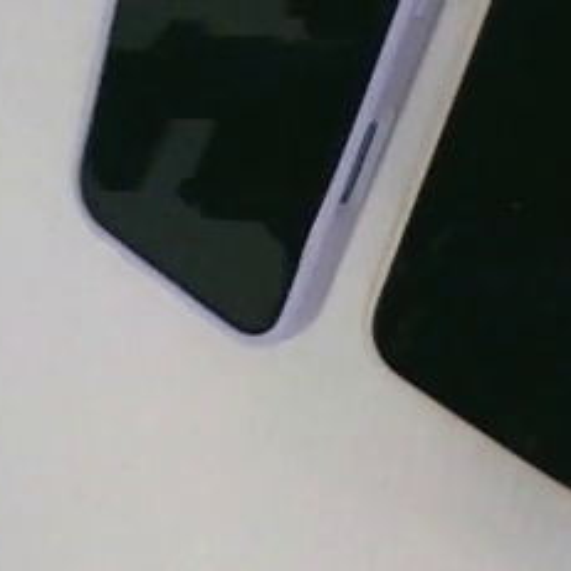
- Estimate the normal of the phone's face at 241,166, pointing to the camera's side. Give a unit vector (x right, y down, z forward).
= (-0.59, 0.18, -0.78)
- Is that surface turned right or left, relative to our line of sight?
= Left.
